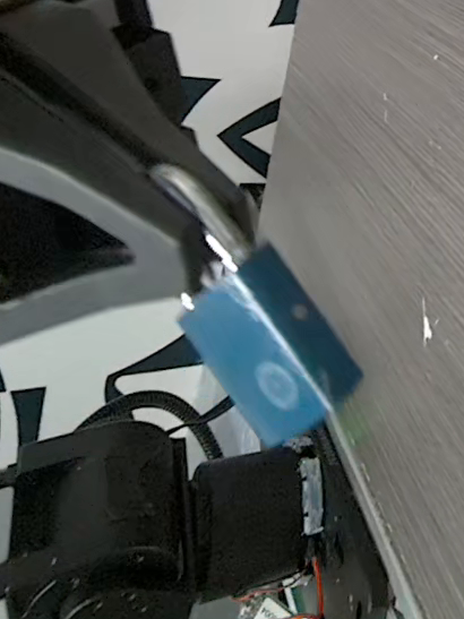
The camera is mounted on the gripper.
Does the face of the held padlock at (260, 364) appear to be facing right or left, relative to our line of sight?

Left.

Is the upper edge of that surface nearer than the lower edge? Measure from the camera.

Yep.

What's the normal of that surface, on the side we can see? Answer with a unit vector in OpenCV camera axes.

(-0.67, 0.52, -0.53)

